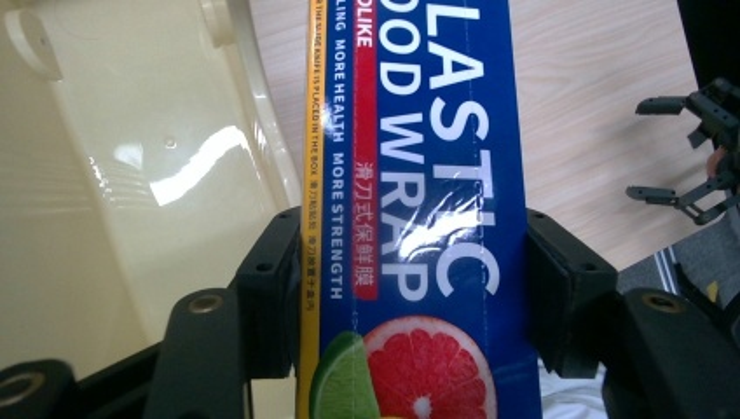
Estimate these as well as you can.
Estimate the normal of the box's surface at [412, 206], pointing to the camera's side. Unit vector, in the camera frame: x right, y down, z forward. x=0.06, y=-0.24, z=-0.97
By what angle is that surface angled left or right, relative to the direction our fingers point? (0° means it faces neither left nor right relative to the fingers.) Right by 4 degrees
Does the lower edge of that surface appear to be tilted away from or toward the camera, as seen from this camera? Toward the camera
